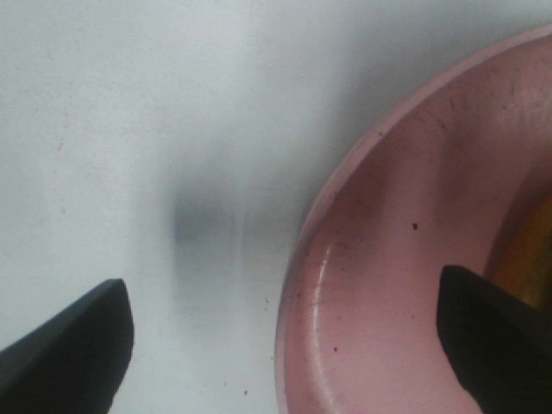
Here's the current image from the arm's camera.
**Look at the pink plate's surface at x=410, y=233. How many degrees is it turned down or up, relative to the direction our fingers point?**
4 degrees up

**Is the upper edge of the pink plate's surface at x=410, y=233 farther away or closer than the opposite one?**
closer

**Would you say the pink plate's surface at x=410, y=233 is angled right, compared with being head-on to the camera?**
yes

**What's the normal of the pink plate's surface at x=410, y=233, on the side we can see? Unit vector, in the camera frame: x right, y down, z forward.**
[0.11, 0.32, -0.94]

